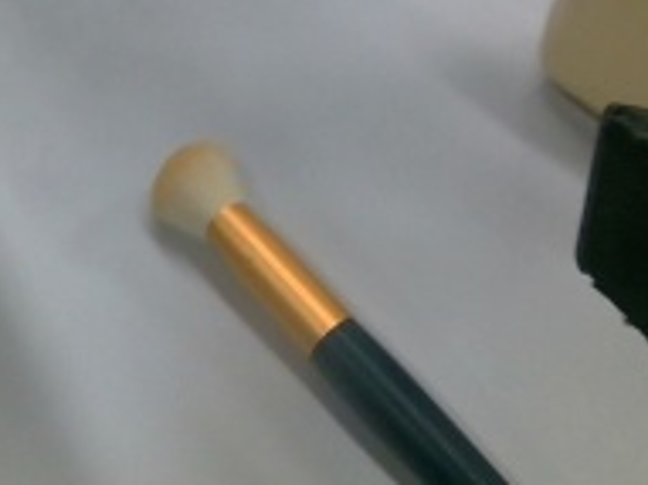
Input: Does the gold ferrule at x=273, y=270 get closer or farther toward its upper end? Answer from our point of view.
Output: Farther.
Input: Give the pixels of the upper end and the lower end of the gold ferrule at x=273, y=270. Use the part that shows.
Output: x=219, y=211 and x=329, y=334
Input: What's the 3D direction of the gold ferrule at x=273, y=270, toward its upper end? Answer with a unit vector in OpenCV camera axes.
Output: x=-0.66, y=-0.67, z=0.32
